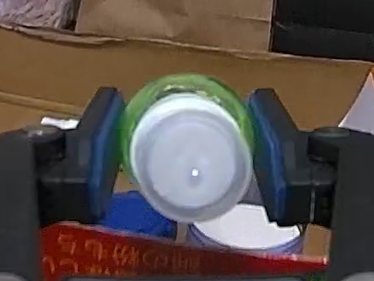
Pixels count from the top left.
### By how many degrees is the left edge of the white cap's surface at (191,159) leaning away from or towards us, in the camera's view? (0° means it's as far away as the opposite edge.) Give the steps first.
Normal (right, down, forward): (-0.10, 0.07, -0.99)
Result: 6° away

